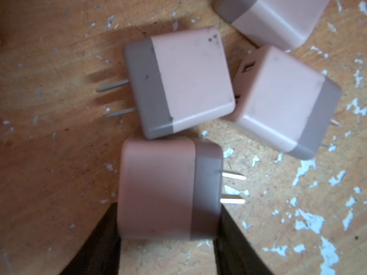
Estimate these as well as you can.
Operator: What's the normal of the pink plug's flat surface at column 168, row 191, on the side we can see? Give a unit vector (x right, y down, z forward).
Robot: [0.15, 0.09, -0.98]
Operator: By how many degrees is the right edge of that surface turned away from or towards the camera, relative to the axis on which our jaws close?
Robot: Away from the camera by 3°
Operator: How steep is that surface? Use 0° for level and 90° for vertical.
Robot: 7°
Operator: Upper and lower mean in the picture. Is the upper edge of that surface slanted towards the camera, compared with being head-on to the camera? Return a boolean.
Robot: True
